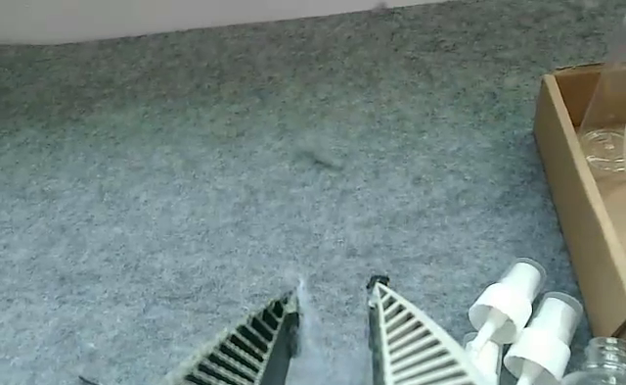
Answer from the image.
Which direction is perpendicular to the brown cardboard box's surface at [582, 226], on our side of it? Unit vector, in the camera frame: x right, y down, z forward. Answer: x=-0.98, y=0.08, z=0.18
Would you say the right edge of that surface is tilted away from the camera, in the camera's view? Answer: nope
